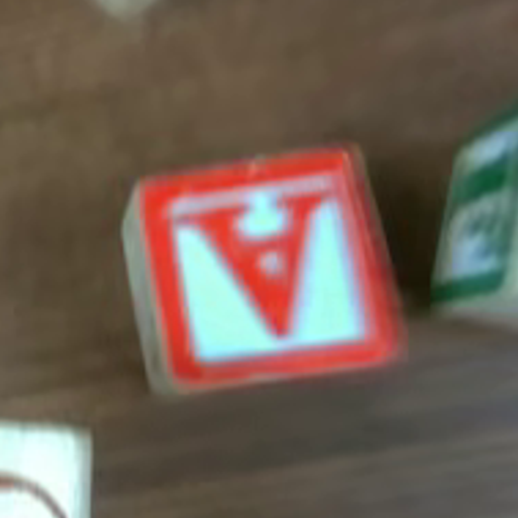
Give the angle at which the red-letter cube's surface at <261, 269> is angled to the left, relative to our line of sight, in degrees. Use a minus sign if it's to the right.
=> -12
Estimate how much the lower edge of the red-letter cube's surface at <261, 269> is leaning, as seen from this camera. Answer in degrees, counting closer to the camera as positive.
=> 8
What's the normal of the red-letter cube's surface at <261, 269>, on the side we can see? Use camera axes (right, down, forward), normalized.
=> x=0.20, y=-0.15, z=-0.97
